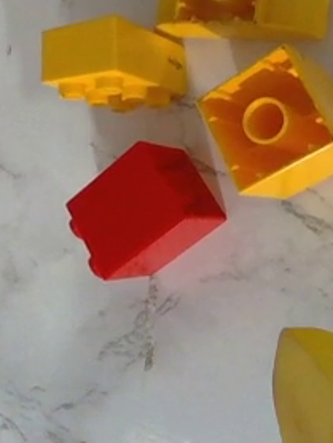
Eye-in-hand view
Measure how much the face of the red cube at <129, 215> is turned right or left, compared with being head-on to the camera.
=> 33° left
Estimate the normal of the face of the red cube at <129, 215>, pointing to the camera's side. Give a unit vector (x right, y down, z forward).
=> x=-0.50, y=-0.01, z=-0.87
